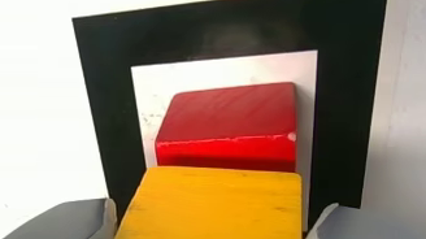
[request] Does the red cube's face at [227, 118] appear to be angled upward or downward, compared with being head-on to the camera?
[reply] up
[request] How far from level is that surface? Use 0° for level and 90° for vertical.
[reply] 89°
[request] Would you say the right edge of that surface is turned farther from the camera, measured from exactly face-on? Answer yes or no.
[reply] no
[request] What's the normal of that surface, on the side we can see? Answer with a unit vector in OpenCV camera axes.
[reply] (-0.11, -0.91, -0.40)
